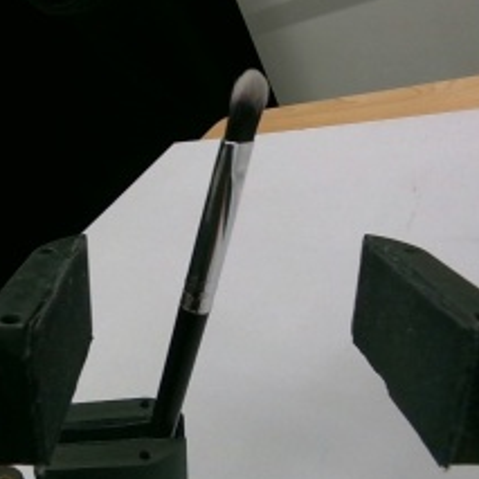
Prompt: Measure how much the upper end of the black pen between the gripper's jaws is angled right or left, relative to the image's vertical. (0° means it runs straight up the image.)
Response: 15 deg right.

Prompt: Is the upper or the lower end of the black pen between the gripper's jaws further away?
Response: Lower.

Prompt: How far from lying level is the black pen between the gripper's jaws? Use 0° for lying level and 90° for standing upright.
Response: 49 deg.

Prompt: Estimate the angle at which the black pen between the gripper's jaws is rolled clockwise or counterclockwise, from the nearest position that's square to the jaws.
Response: 12 deg clockwise.

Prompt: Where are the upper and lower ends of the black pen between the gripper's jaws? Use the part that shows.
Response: 257,70 and 159,437

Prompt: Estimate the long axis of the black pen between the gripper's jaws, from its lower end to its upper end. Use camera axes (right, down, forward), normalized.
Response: (0.26, -0.88, -0.40)

